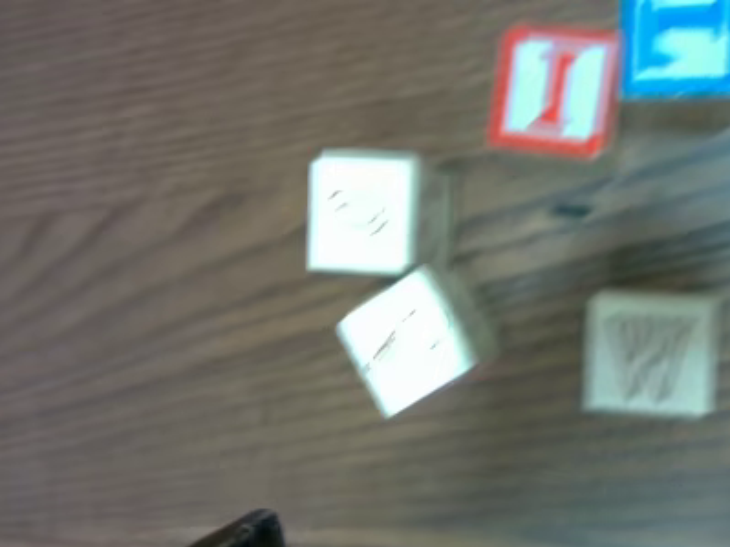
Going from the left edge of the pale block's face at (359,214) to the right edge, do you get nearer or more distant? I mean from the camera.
Nearer
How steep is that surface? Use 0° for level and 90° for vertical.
0 deg
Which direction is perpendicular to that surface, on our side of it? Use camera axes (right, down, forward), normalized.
x=-0.51, y=-0.01, z=-0.86
